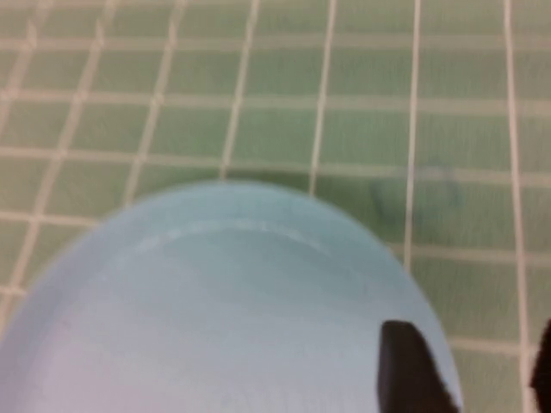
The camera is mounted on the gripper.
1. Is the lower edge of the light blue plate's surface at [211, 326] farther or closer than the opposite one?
Closer.
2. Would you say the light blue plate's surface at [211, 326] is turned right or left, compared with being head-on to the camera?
Left.
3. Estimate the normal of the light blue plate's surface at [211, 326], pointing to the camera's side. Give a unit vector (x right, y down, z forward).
(-0.12, -0.40, -0.91)
